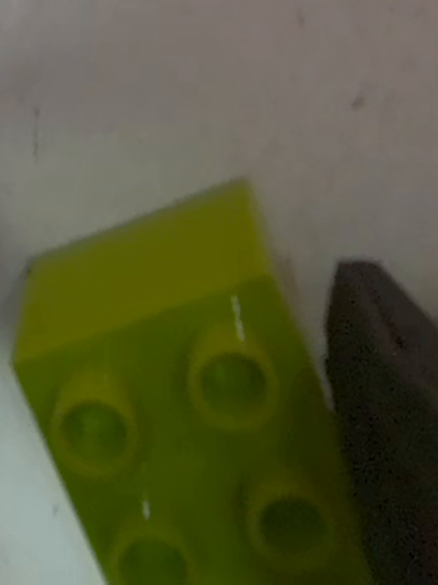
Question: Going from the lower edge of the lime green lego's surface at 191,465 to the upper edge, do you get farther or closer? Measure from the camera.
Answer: closer

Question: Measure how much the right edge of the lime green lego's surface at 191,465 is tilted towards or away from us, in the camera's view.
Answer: away by 2°

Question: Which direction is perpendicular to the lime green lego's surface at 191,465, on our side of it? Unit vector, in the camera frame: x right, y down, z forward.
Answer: x=0.07, y=0.43, z=-0.90

